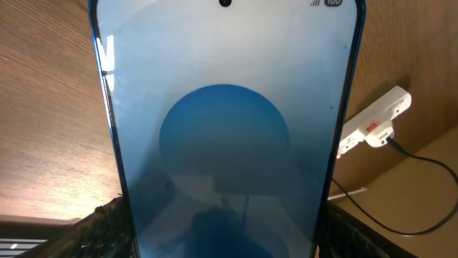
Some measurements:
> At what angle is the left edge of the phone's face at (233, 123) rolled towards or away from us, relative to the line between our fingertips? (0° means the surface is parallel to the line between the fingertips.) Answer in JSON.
{"direction": "away", "degrees": 1}
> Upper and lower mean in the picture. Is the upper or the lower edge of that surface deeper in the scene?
lower
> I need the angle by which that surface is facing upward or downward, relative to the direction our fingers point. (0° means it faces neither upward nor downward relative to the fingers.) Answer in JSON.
{"direction": "up", "degrees": 5}
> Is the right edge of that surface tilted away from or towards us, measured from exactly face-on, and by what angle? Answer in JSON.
{"direction": "none", "degrees": 0}
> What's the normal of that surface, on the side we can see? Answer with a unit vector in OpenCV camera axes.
[-0.02, 0.36, -0.93]
